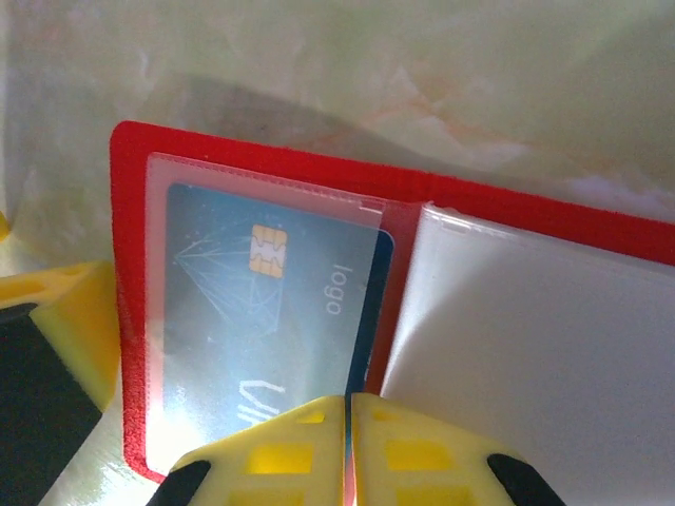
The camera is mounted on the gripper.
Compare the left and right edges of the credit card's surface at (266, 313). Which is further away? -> the left edge
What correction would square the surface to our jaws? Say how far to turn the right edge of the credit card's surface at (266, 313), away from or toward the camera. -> turn it away from the camera by 17°
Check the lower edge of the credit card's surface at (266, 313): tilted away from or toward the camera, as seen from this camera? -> away from the camera
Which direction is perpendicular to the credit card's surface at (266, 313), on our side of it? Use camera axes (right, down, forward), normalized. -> (-0.31, 0.23, -0.92)
